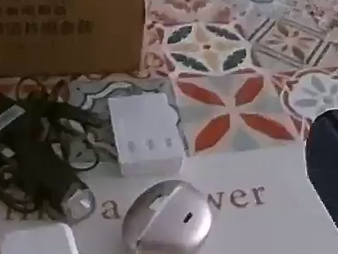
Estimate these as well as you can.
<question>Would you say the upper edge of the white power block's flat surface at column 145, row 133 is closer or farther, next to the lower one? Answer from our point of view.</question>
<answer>farther</answer>
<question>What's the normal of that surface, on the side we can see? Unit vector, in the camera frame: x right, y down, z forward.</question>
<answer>[0.06, -0.73, -0.68]</answer>
